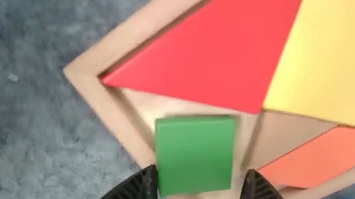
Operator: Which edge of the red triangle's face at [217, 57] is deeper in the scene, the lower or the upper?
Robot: the lower edge
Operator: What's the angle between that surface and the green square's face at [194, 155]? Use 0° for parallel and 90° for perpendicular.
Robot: 6 degrees
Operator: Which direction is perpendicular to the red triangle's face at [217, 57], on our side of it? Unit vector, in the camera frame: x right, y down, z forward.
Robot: x=-0.03, y=0.30, z=-0.95
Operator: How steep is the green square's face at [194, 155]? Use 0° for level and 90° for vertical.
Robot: 5 degrees
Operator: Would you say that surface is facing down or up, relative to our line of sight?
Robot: down
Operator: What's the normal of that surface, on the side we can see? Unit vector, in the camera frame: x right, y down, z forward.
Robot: x=0.06, y=0.26, z=-0.96
